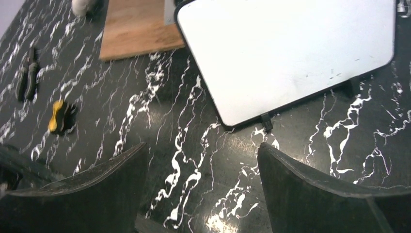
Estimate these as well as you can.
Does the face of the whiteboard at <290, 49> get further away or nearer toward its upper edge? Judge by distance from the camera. nearer
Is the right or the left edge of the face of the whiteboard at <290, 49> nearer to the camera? left
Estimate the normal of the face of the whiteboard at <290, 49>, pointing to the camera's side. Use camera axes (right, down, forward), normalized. (0.09, 0.48, -0.87)
